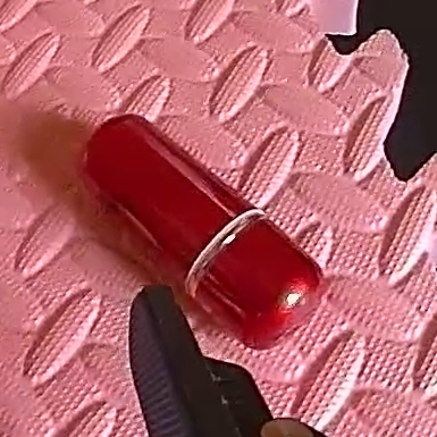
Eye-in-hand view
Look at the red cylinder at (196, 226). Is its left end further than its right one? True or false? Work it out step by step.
Ends: left (96, 129); right (294, 323)
Axis, right to left (right, down, forward): x=-0.68, y=-0.64, z=0.35
Result: true
